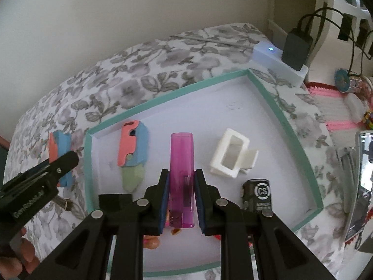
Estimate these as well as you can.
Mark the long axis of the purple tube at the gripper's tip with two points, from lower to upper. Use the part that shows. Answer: column 181, row 228 and column 182, row 132
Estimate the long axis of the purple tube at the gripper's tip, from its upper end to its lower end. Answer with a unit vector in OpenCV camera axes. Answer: (0.00, 0.97, -0.24)
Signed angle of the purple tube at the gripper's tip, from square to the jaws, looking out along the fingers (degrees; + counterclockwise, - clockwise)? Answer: -1
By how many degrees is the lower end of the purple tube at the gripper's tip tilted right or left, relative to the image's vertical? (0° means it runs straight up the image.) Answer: 1° left.
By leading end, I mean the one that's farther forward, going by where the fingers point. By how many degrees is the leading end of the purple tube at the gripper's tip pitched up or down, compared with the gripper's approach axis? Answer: 59° up.
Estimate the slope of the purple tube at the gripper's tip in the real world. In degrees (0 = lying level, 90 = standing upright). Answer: 9°.
